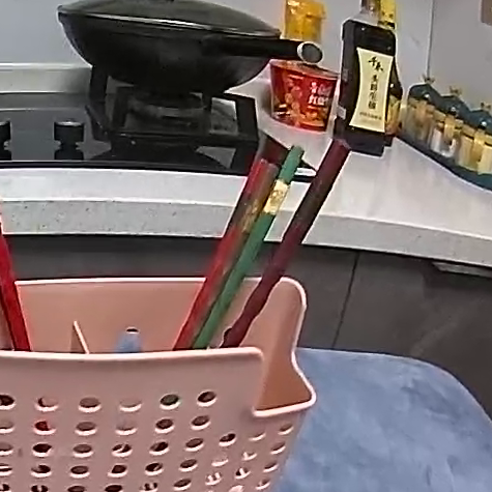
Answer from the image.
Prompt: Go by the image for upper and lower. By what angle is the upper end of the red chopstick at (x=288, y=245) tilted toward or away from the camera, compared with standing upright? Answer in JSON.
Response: {"direction": "away", "degrees": 7}

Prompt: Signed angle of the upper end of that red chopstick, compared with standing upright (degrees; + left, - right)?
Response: -17

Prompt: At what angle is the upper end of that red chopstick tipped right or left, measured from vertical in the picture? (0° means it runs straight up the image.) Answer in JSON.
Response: {"direction": "right", "degrees": 29}

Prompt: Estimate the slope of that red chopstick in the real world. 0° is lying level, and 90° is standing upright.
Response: 72°

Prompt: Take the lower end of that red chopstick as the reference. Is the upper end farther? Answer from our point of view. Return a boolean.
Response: False

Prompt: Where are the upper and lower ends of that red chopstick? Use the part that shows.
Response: (x=343, y=141) and (x=227, y=348)

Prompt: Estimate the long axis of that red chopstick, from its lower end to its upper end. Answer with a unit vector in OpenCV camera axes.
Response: x=0.49, y=-0.83, z=-0.26

